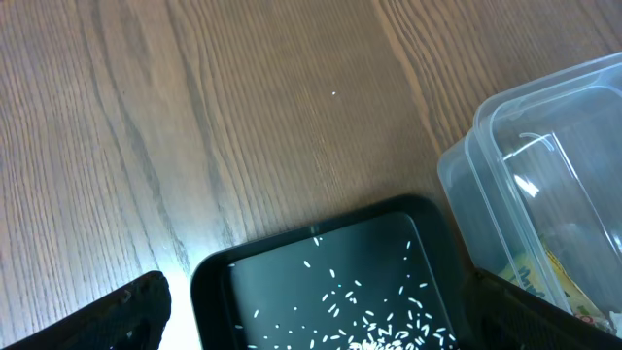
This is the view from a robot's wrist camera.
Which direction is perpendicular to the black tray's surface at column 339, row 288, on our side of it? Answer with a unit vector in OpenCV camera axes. x=-0.01, y=-0.18, z=-0.98
